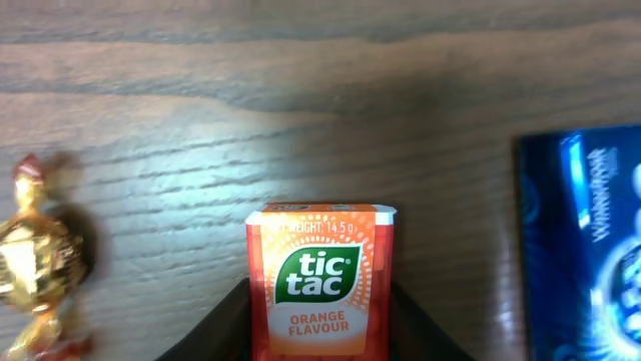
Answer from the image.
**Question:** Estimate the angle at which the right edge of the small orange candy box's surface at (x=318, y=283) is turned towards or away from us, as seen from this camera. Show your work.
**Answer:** Normal (right, down, forward): (0.05, 0.07, -1.00)
Result: Away by 2°

